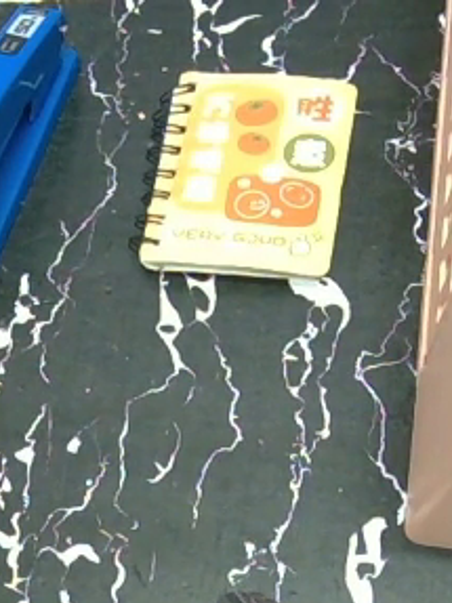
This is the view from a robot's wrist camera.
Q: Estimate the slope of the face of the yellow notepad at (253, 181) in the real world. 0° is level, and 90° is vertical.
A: 2 degrees
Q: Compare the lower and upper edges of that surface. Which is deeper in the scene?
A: the upper edge
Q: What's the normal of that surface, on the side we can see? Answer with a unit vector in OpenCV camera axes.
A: (0.02, -0.53, -0.84)
